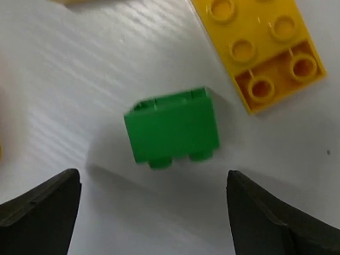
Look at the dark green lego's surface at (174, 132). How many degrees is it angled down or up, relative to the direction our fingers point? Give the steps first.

Normal (right, down, forward): x=-0.07, y=0.22, z=-0.97
Fingers: x=0.00, y=-0.75, z=0.66
Result: 36 degrees up

